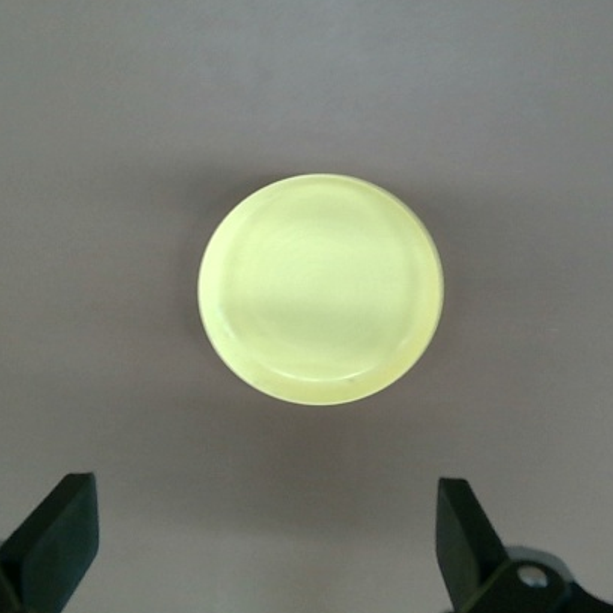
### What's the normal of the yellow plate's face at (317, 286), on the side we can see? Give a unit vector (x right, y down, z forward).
x=-0.02, y=0.31, z=-0.95

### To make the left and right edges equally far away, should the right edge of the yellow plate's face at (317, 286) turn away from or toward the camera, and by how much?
0°

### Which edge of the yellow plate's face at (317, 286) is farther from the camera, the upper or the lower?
lower

